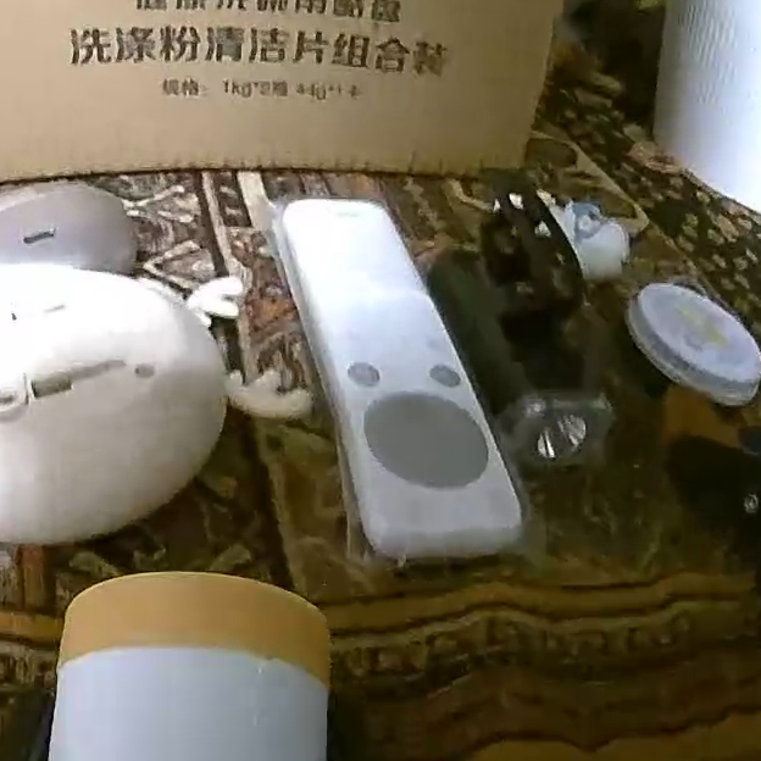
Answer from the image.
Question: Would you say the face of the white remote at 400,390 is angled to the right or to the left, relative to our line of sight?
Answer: right

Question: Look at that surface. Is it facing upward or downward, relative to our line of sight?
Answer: up

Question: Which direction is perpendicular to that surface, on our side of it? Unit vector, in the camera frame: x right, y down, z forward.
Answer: (0.19, -0.73, -0.65)

